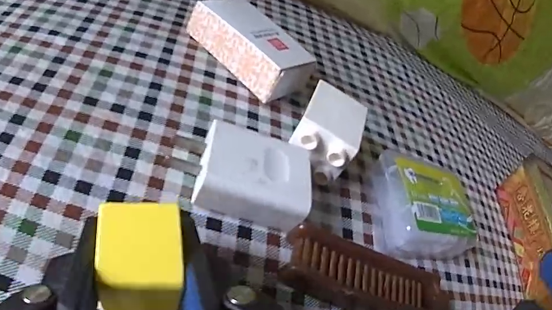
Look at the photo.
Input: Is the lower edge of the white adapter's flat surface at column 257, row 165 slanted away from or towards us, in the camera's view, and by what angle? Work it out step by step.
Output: Normal (right, down, forward): x=0.42, y=-0.58, z=-0.70
Result: Towards us by 37°.
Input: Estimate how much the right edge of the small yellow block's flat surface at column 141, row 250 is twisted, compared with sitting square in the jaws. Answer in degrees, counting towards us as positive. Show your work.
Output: Normal (right, down, forward): x=0.29, y=-0.61, z=-0.74
Line between the fingertips: x=0.92, y=0.00, z=0.39
Result: 1
